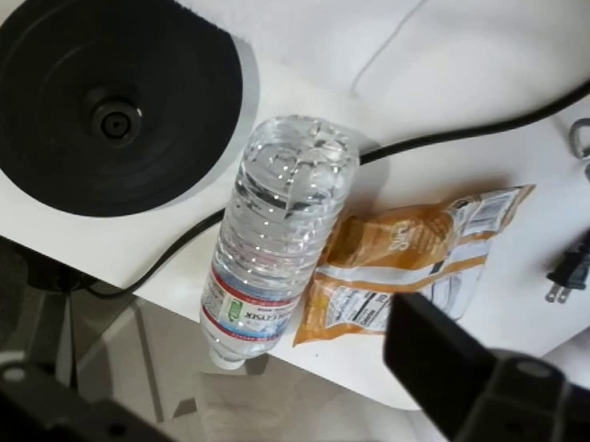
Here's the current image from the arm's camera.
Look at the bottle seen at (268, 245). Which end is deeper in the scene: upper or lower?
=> the lower end
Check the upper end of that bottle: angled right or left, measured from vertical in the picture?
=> right
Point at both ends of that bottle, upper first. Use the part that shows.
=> (308, 116) and (229, 370)
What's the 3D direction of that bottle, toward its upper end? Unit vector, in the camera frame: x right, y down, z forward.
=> (0.25, -0.80, -0.54)
